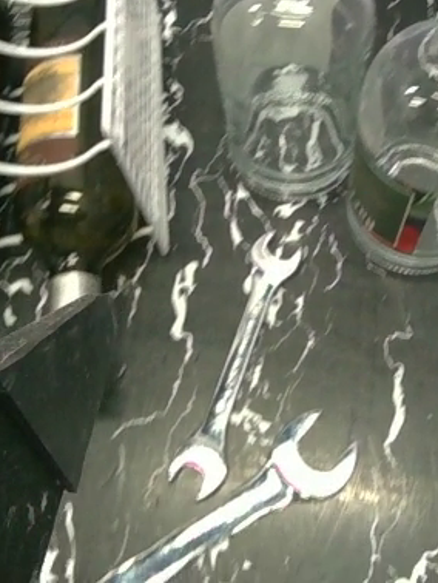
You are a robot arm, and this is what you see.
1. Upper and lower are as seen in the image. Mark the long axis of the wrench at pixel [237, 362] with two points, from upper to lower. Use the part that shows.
[280, 238] and [189, 497]
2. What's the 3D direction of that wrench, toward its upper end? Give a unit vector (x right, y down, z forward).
(0.34, -0.89, 0.32)
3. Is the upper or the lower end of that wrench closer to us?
The lower end
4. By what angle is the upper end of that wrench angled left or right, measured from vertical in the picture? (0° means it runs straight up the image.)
Right by 19°
